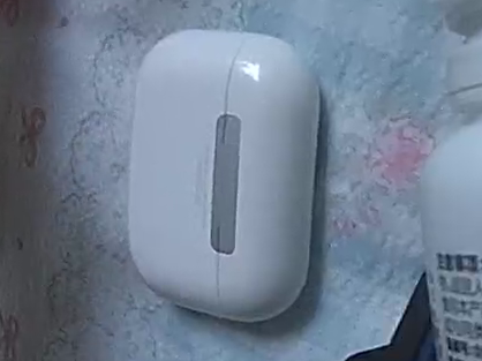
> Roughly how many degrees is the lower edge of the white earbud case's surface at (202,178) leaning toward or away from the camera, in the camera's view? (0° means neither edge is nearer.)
6 degrees away.
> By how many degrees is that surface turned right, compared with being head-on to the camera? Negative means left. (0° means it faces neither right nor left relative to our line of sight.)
-38
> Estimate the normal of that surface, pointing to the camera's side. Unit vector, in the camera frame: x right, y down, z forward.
[-0.56, 0.09, -0.82]
